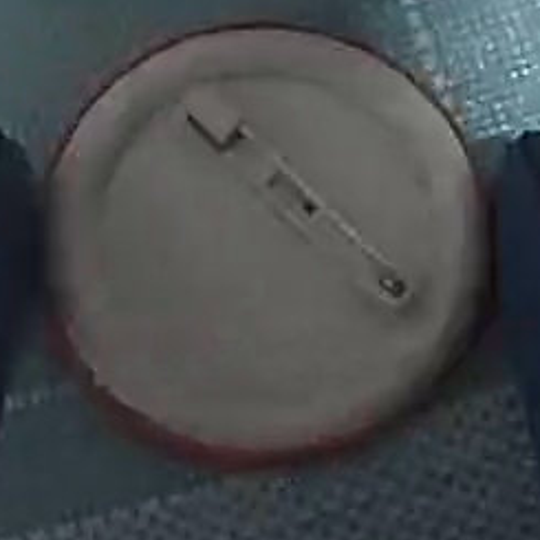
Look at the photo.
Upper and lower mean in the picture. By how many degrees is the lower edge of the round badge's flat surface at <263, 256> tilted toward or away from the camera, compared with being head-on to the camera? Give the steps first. Normal (right, down, forward): (0.03, -0.13, -0.99)
Result: Toward by 8°
